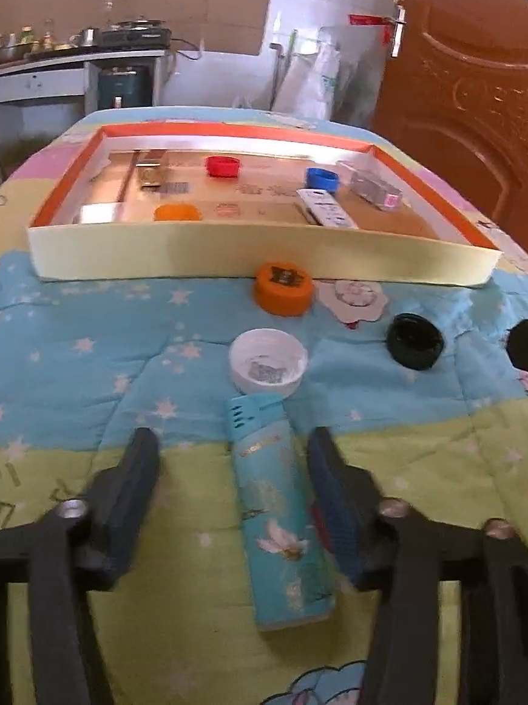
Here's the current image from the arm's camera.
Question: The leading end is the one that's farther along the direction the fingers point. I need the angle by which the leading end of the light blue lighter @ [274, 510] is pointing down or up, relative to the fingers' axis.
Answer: up by 30 degrees

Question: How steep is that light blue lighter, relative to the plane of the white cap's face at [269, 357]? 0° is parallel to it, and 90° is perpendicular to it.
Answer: 5 degrees

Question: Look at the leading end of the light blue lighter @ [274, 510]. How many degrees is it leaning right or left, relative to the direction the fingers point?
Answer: left by 7 degrees

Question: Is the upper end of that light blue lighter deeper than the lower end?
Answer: yes

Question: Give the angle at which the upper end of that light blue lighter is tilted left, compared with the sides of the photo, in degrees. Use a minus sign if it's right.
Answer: 10

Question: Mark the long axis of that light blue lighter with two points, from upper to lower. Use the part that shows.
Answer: [254, 392] and [293, 626]

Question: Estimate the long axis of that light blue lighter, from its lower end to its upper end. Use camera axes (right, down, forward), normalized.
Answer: x=-0.16, y=-0.73, z=0.67

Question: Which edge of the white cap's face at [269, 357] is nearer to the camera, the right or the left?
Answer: left

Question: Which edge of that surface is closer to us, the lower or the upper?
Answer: lower

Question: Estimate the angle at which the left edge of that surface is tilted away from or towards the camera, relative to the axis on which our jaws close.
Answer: towards by 3 degrees

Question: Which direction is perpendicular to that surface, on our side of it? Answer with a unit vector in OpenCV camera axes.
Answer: x=0.13, y=-0.62, z=-0.77

